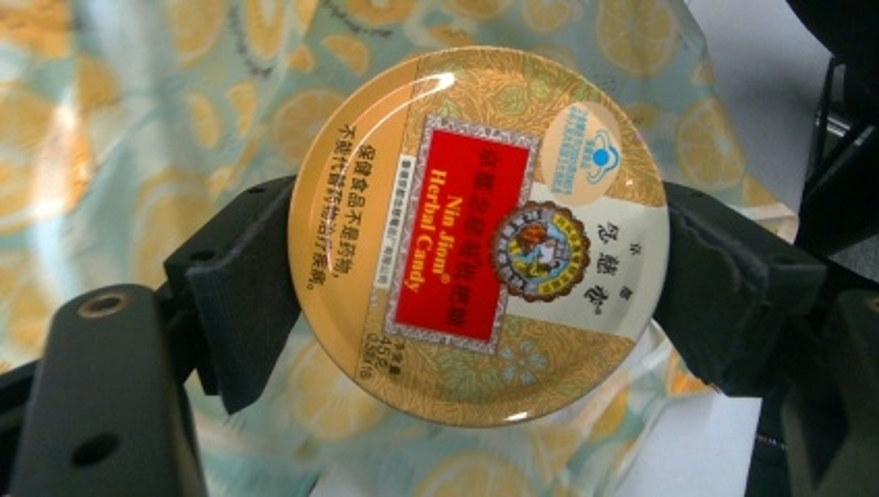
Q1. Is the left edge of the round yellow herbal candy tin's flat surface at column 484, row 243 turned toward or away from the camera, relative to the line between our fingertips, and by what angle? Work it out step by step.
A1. Normal (right, down, forward): [0.01, 0.01, -1.00]
Line between the fingertips: [1.00, 0.00, 0.00]
Result: 0 deg.

